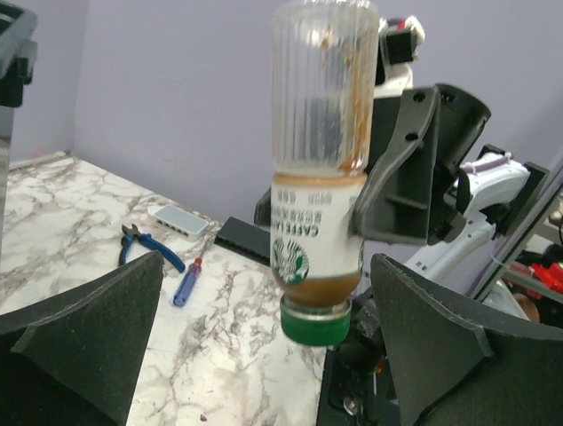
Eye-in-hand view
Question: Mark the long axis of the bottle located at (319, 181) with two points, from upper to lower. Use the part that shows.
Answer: (332, 0) and (308, 345)

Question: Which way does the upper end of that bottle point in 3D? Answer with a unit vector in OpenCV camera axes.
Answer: [0.05, -0.98, -0.22]

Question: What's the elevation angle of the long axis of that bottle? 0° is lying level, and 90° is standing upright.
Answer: 68°

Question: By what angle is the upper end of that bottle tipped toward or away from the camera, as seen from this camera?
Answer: 9° toward the camera

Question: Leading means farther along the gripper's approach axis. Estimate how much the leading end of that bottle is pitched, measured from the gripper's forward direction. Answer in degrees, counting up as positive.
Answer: 53

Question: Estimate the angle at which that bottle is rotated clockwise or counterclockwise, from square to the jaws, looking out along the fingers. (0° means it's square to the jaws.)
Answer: 3° clockwise

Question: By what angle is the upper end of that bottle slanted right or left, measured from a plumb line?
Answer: 20° left

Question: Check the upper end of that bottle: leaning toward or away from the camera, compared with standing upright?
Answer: away from the camera

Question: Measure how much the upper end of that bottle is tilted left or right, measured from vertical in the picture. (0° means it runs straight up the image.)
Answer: 4° right

